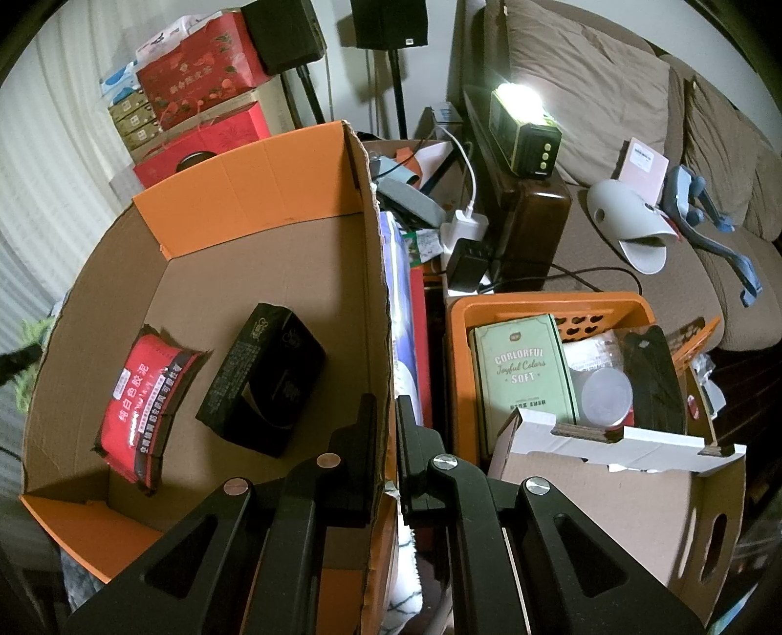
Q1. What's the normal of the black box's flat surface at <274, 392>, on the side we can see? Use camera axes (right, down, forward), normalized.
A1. [0.91, 0.16, -0.38]

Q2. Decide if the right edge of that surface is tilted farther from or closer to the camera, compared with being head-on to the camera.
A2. farther

